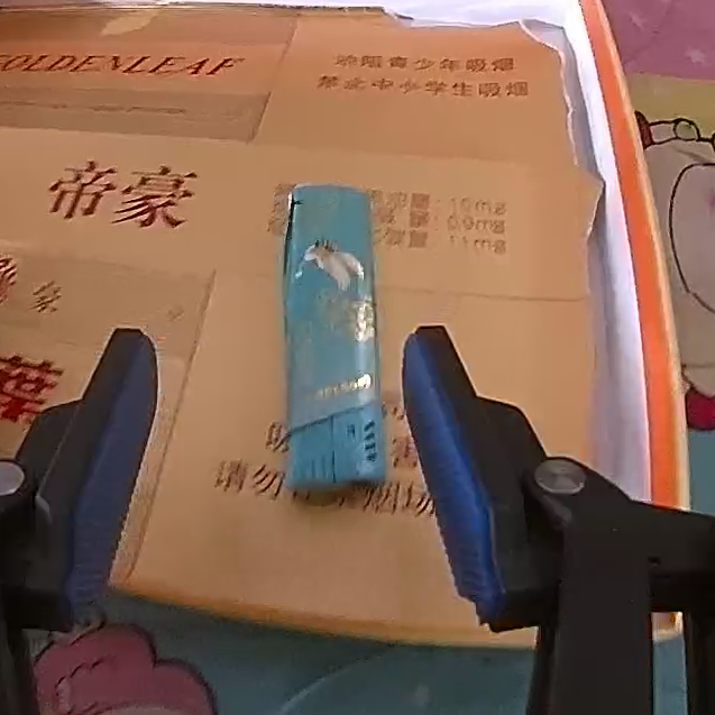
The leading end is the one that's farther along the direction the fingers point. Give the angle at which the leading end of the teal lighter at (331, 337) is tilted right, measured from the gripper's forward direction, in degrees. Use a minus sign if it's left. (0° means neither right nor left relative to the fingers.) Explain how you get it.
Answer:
Ends: upper (326, 184); lower (335, 490)
Axis, lower to upper (right, down, forward): x=-0.05, y=-0.90, z=0.43
Fingers: x=-0.10, y=-0.51, z=0.85
Result: 1
